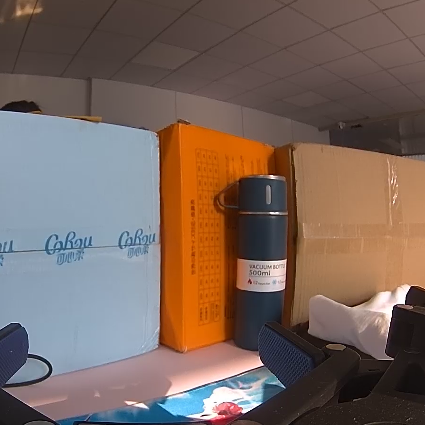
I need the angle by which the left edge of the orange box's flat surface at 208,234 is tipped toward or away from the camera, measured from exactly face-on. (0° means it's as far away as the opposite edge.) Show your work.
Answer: Normal (right, down, forward): x=0.69, y=-0.05, z=-0.72
Result: 43° toward the camera
